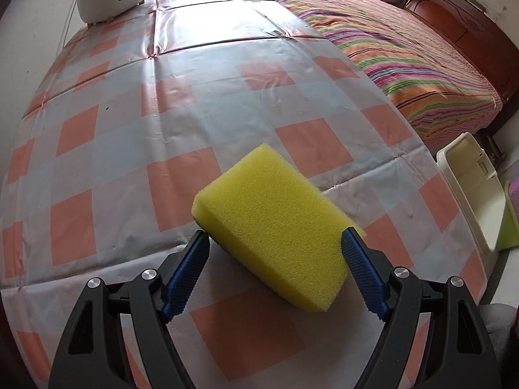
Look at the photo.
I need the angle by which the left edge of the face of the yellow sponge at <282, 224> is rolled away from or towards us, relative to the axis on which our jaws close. 16 degrees towards
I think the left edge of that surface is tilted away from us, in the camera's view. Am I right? no
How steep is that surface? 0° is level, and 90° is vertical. 7 degrees
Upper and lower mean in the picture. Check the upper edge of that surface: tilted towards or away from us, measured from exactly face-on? away
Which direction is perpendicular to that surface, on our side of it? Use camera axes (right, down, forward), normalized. x=0.23, y=-0.37, z=-0.90
